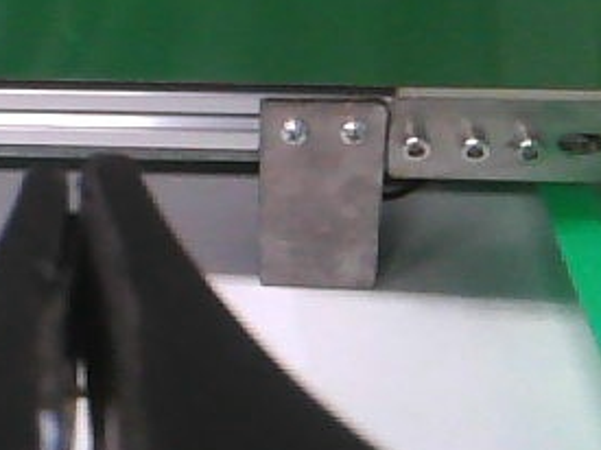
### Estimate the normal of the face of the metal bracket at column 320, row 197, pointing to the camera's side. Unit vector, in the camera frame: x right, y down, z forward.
x=0.04, y=0.69, z=-0.73

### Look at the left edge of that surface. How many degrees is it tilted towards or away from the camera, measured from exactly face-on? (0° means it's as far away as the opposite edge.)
towards the camera by 4 degrees

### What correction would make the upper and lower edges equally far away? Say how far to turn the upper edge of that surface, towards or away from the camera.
turn it away from the camera by 42 degrees

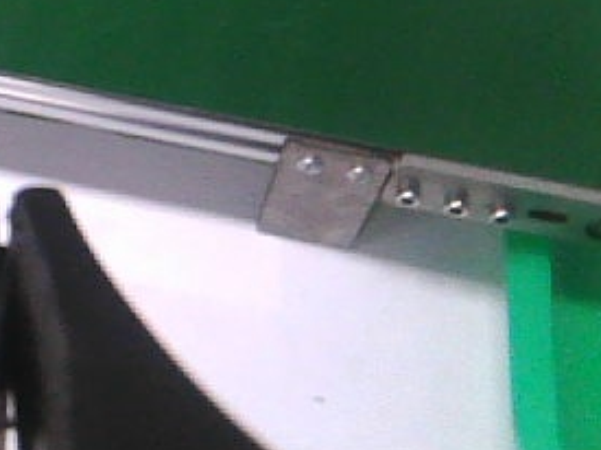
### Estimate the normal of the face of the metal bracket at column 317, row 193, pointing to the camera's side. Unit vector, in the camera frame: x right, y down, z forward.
x=-0.10, y=0.88, z=-0.46

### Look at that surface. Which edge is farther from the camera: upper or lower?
the lower edge

